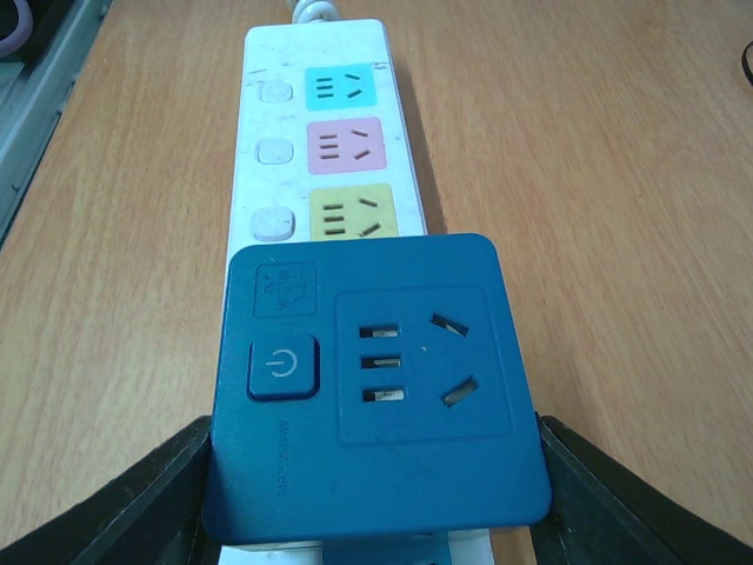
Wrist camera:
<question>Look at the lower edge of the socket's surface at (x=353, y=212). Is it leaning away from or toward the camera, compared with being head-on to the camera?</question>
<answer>toward</answer>
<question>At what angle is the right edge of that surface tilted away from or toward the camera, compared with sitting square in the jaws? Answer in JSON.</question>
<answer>{"direction": "none", "degrees": 0}</answer>
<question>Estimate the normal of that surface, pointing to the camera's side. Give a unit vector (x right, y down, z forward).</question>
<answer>(0.00, -0.53, -0.85)</answer>
